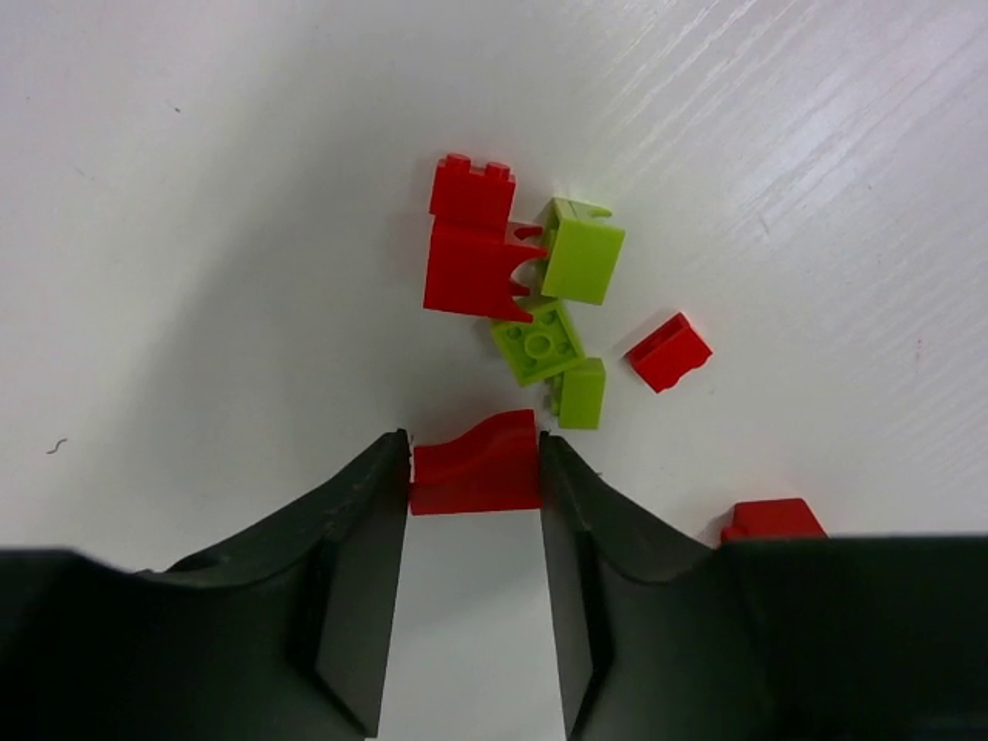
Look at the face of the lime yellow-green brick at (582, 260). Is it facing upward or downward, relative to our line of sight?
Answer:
Down.
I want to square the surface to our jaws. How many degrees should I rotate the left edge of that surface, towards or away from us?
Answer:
Turn it towards us by 1°.
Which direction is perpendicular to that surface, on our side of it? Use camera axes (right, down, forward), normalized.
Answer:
x=-0.03, y=0.47, z=-0.88
